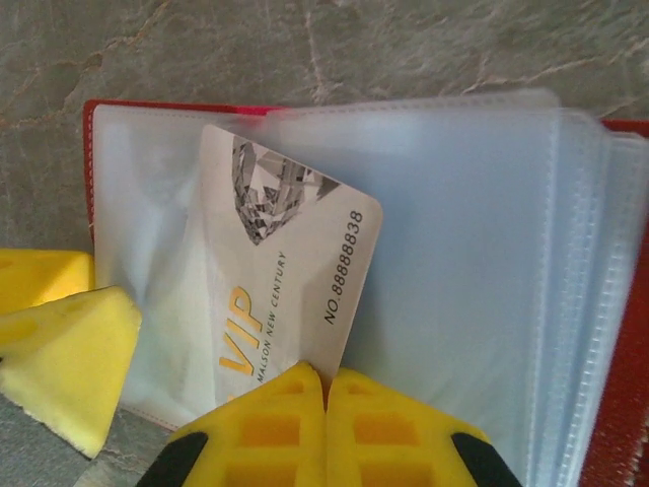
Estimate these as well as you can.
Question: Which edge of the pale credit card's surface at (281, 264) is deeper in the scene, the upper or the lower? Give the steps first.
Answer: Normal (right, down, forward): (-0.56, 0.19, -0.81)
Result: The lower edge.

